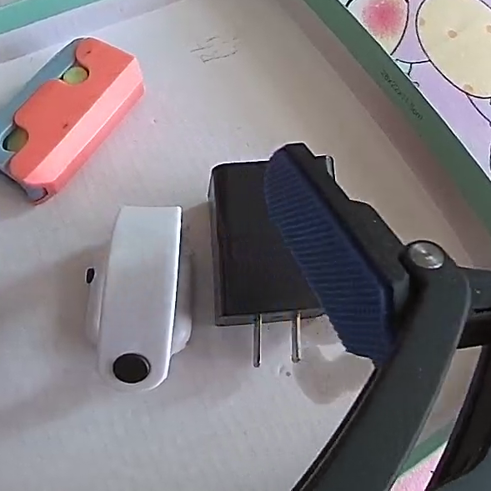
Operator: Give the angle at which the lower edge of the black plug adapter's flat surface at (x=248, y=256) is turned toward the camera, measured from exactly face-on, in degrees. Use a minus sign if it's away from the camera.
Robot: 11
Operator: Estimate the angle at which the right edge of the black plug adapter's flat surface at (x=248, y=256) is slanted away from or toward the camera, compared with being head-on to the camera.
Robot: Away from the camera by 6°.
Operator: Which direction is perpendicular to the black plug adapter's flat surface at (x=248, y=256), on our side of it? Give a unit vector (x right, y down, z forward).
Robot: x=0.10, y=-0.20, z=-0.97
